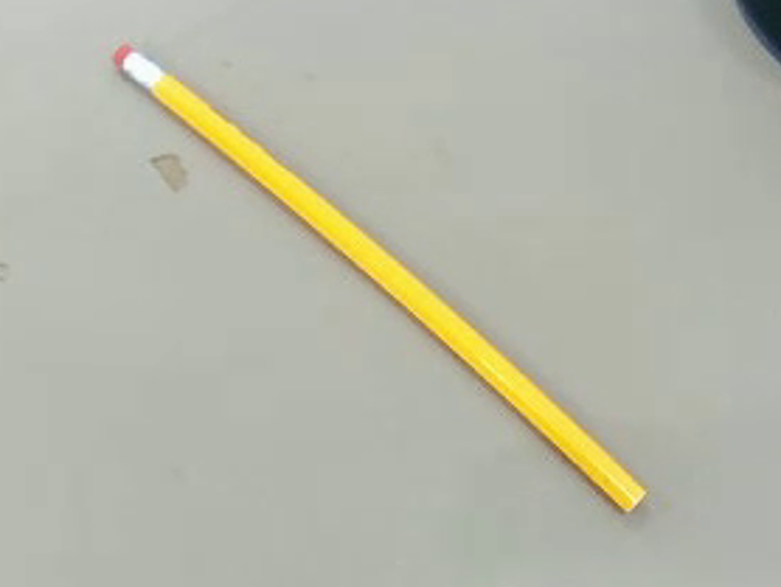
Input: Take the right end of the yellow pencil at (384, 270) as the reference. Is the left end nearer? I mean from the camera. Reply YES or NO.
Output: NO
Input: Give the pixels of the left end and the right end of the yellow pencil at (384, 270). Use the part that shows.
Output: (116, 51) and (637, 506)
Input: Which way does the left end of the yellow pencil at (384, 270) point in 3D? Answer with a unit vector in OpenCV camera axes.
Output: (-0.73, -0.65, 0.23)
